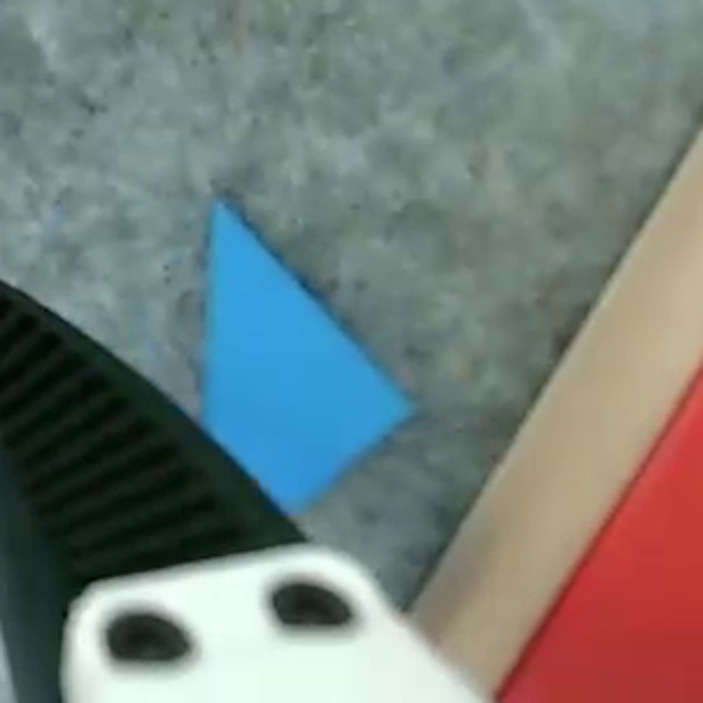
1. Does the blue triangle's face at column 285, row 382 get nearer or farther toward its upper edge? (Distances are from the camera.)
Nearer
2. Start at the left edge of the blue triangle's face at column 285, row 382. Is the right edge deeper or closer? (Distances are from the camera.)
Deeper
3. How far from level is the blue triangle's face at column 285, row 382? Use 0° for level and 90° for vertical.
1 degree
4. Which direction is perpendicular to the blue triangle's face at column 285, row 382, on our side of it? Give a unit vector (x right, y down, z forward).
x=0.28, y=0.27, z=-0.92
